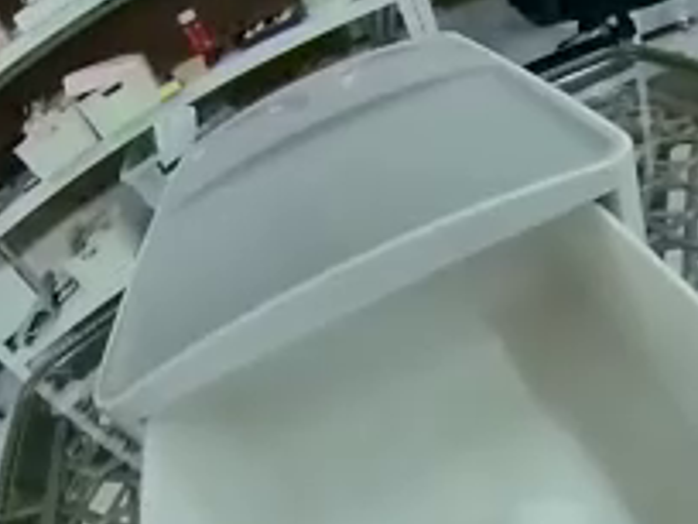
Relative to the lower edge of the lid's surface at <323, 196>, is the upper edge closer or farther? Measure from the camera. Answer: Farther
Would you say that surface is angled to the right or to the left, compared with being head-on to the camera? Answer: Left
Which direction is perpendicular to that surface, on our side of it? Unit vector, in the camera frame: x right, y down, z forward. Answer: (-0.44, -0.74, -0.51)
